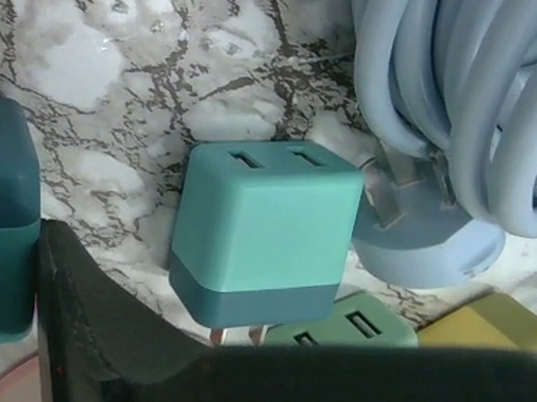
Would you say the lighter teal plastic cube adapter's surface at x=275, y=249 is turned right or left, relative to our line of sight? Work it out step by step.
Normal (right, down, forward): (0.48, 0.42, -0.77)
Result: Right
